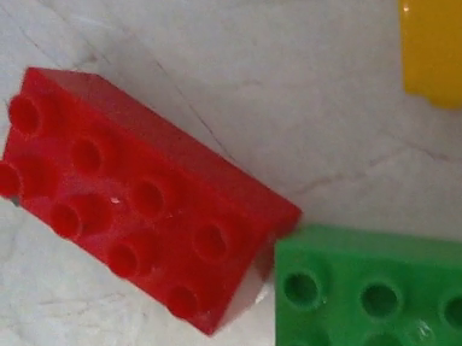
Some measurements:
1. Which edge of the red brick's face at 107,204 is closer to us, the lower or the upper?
the upper edge
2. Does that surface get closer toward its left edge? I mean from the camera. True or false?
false
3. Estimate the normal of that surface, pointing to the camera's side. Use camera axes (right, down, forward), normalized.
[-0.50, 0.11, -0.86]
